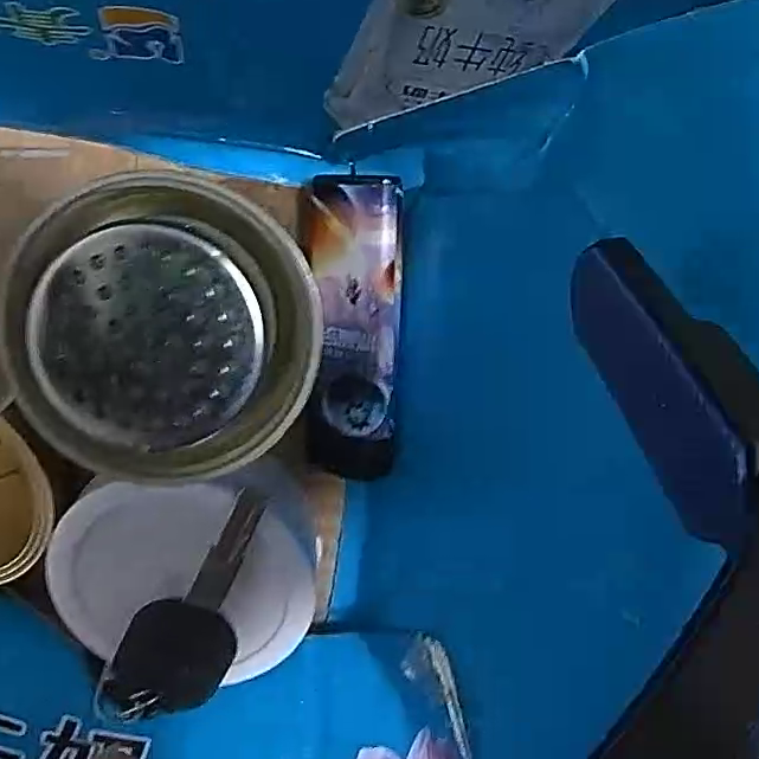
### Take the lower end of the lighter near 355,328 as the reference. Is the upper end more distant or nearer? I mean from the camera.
Nearer.

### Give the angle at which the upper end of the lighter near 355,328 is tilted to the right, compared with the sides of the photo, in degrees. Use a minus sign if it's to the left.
0

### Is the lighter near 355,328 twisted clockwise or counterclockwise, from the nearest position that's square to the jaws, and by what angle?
CCW by 1 degree.

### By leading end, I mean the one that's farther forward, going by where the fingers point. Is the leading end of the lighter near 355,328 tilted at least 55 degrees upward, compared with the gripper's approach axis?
Yes.

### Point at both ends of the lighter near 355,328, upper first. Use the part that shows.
354,174 and 354,480

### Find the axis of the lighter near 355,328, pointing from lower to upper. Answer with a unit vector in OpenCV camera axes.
[0.00, -0.96, -0.28]

